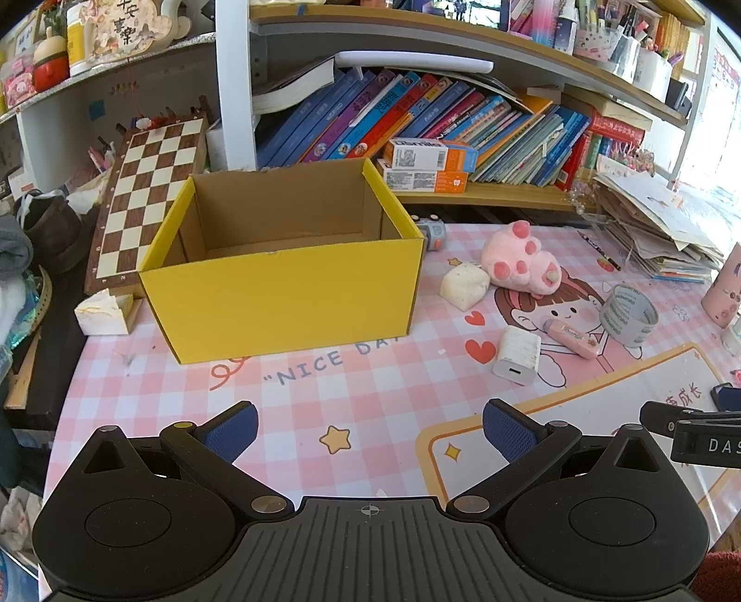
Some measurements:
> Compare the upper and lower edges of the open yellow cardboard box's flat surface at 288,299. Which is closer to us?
upper
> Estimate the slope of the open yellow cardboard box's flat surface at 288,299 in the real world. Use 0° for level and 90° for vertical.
90°
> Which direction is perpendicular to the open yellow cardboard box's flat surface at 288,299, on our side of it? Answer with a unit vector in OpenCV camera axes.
x=0.23, y=0.67, z=-0.71
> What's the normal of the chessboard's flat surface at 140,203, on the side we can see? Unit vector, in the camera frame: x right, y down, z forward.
x=0.14, y=-0.33, z=-0.93
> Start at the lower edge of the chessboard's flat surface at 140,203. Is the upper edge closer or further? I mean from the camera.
further
